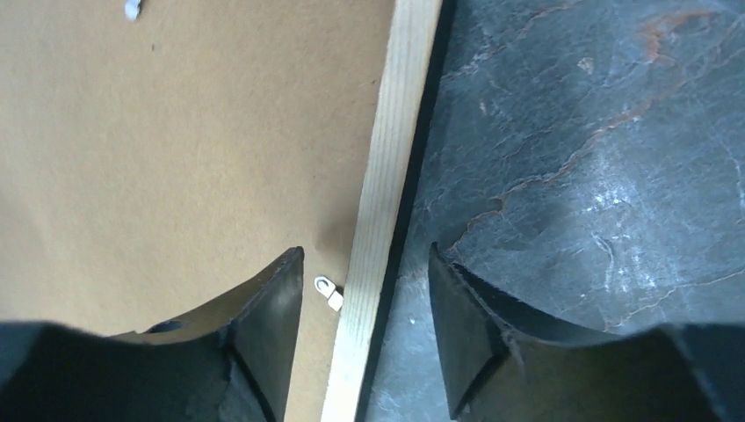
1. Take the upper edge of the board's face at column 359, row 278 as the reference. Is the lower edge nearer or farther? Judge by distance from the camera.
farther
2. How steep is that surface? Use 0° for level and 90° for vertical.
4°
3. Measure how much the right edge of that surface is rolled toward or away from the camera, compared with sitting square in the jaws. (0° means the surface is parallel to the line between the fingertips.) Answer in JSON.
{"direction": "toward", "degrees": 18}
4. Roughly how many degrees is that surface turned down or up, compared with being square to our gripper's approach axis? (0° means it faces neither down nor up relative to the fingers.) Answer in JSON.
{"direction": "up", "degrees": 33}
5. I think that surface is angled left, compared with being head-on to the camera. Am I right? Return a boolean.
true
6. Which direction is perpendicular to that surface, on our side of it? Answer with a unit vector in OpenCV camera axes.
(-0.31, 0.28, -0.91)
